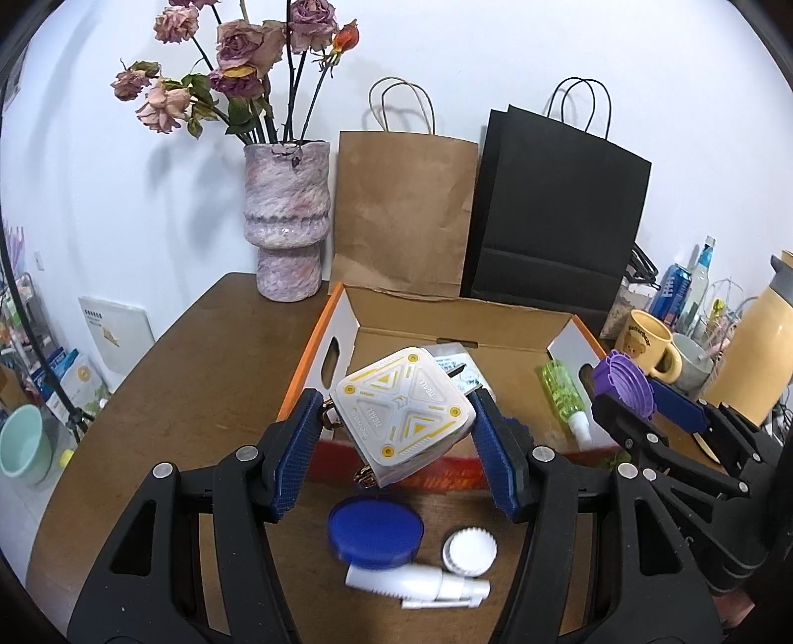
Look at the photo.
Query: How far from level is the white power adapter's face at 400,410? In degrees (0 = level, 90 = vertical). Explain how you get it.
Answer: Normal (right, down, forward): [0.01, -0.63, -0.77]
Up: [0.11, -0.83, -0.55]
Result: 18 deg
